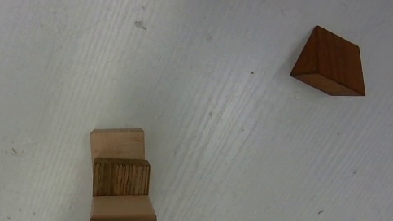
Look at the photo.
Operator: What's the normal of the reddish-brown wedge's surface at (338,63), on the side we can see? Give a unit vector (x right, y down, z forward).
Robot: x=0.33, y=-0.51, z=-0.80
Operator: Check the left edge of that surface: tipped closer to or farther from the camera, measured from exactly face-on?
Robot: closer
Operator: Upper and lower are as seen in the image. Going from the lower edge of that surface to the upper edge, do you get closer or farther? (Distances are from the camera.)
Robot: farther
